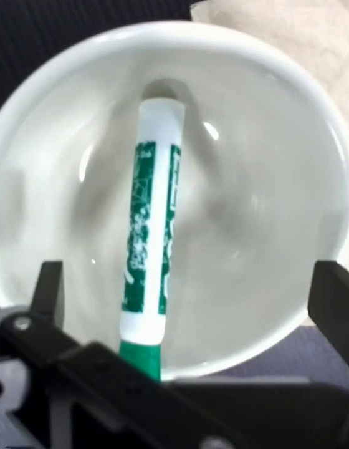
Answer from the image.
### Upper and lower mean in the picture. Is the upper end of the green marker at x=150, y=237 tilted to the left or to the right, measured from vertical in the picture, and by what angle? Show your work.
Ends: upper x=162, y=97; lower x=137, y=377
Result: right by 5 deg

